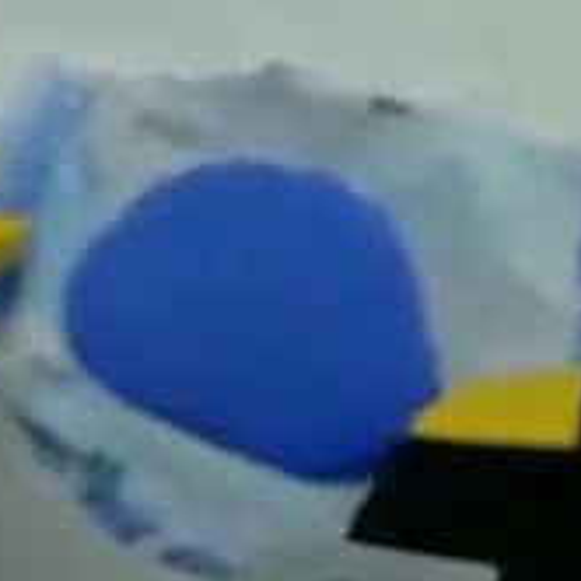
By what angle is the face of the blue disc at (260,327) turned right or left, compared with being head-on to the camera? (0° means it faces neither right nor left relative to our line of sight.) left by 32 degrees
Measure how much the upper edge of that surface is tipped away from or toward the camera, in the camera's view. away by 17 degrees
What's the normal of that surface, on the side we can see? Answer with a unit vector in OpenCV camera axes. (-0.47, -0.29, -0.83)
